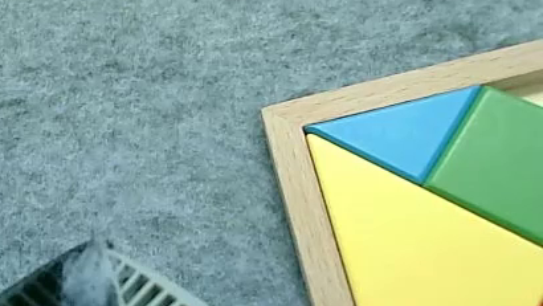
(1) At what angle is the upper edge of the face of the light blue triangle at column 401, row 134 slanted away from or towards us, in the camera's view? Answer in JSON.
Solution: {"direction": "away", "degrees": 27}
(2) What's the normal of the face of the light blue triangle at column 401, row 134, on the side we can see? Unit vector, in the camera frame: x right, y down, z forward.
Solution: (-0.04, -0.42, -0.91)
